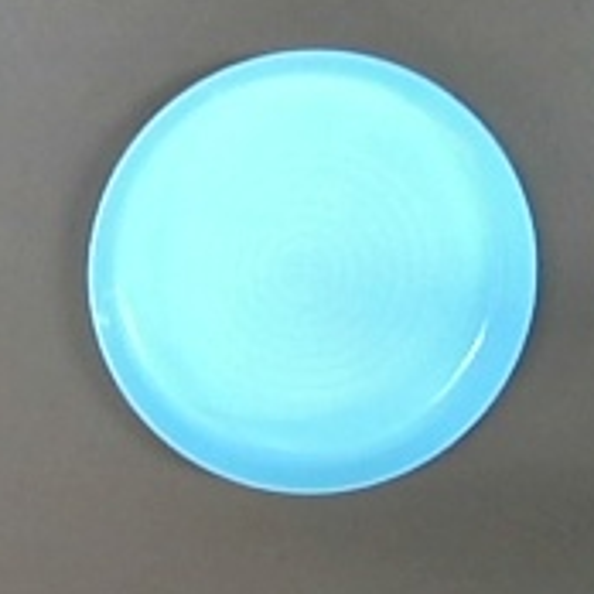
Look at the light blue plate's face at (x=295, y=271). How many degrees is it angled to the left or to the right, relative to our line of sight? 5° right
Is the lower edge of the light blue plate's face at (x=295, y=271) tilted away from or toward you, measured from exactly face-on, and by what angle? 6° away
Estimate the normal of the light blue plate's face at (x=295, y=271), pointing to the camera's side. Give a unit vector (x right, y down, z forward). x=0.08, y=0.13, z=-0.99
